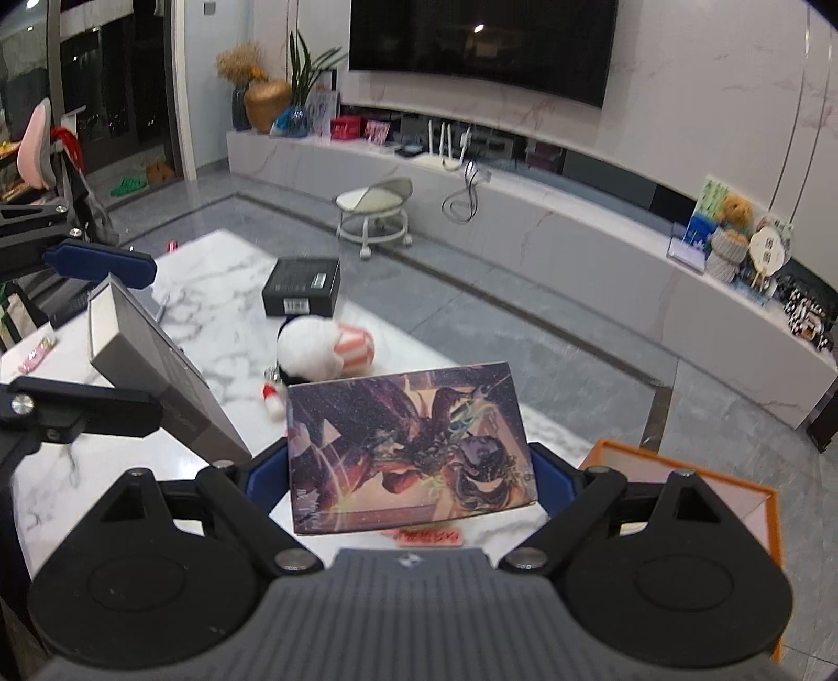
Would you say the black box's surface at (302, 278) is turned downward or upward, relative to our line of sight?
up
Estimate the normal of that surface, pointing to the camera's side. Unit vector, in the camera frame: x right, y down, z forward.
(0.08, -0.73, -0.68)
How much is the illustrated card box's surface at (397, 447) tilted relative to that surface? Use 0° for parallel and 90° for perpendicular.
21°
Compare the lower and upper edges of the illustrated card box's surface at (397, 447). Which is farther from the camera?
upper
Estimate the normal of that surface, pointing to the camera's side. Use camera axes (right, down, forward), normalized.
(0.03, -0.44, -0.90)
